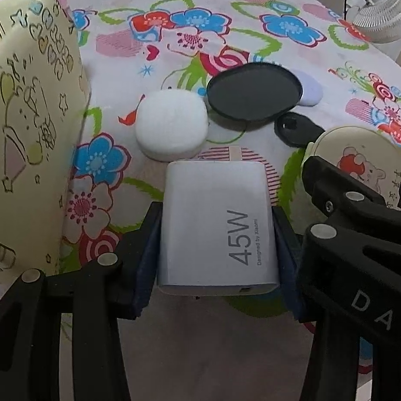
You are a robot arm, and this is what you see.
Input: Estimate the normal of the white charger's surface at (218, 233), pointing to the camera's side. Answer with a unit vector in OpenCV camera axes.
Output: (-0.05, -0.45, -0.89)
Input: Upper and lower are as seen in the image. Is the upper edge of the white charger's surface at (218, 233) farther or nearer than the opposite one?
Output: farther
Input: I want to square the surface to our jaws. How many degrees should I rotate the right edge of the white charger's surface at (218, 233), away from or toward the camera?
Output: turn it away from the camera by 1°
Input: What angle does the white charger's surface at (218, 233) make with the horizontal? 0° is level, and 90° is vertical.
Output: 4°
